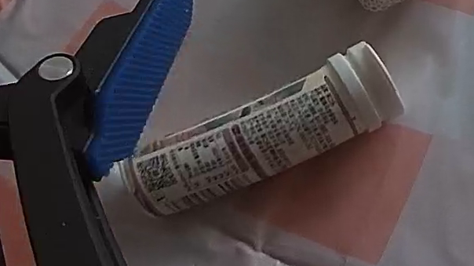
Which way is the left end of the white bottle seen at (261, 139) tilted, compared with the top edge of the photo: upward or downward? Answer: down
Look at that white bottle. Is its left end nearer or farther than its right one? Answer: farther
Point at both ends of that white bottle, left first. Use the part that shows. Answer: (127, 188) and (390, 75)
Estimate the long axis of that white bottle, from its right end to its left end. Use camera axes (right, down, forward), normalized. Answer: x=-0.89, y=0.42, z=0.20
